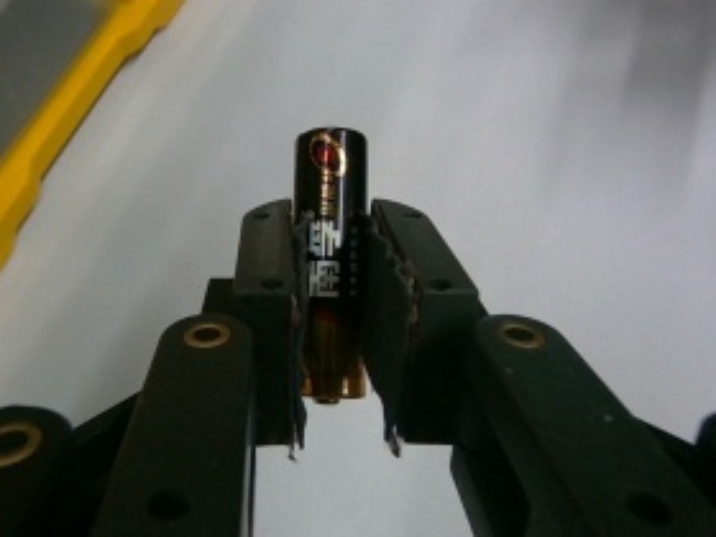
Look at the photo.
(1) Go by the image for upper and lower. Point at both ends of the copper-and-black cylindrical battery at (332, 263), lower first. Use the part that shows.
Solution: (335, 402) and (329, 128)
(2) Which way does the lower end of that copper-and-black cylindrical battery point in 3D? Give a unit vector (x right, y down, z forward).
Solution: (0.02, 1.00, 0.04)
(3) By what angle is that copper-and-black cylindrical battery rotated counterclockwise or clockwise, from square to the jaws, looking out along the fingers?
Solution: 1 deg counterclockwise.
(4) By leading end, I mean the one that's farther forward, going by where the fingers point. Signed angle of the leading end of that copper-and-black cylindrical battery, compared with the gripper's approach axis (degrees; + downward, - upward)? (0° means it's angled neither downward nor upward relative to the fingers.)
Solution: -70
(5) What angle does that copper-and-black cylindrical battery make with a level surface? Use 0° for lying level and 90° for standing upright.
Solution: 22 deg.
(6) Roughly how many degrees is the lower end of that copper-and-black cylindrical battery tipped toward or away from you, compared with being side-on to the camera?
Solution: 2 deg away from me.
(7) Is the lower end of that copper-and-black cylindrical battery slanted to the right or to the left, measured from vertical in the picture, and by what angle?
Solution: 1 deg to the right.
